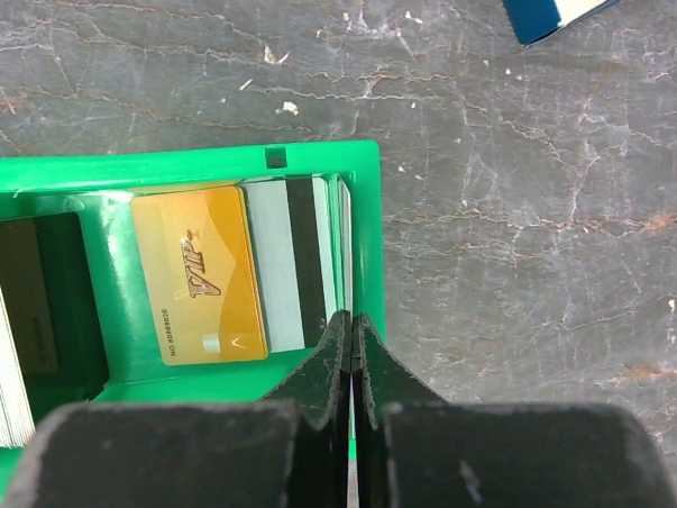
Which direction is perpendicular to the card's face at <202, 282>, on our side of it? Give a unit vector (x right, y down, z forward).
(-0.05, 0.28, -0.96)
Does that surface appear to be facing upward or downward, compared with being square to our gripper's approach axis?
up
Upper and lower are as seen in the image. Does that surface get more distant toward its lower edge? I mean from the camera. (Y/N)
Y
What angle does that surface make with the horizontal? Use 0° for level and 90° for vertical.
13 deg
